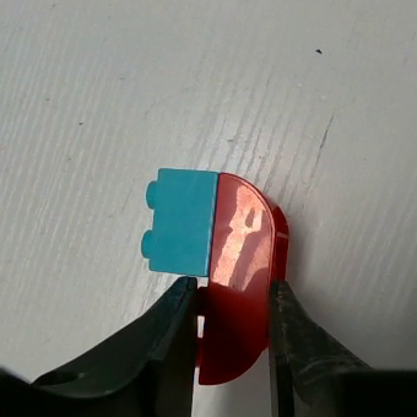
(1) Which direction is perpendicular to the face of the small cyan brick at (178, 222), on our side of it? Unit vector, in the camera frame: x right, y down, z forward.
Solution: x=-0.31, y=-0.05, z=-0.95
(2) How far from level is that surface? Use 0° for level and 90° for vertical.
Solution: 5 degrees
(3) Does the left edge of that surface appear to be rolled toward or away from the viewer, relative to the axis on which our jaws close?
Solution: Away from the viewer
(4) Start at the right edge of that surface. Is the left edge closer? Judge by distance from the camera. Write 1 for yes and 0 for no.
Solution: 0
